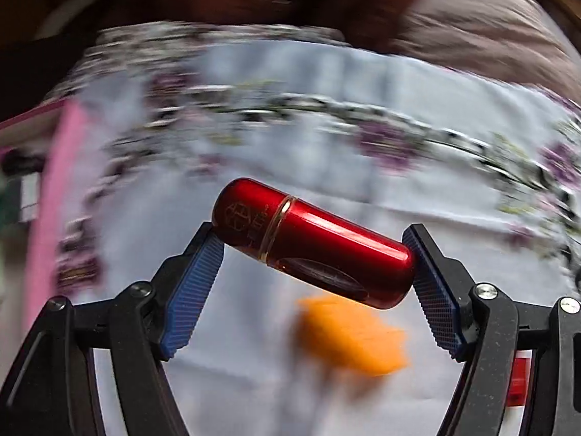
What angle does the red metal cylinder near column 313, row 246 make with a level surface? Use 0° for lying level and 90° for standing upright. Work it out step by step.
Ends: right column 412, row 287; left column 217, row 198
Axis, left to right (right, down, forward): x=0.90, y=0.44, z=-0.01
Up: x=0.00, y=-0.44, z=-0.90
Result: 11°
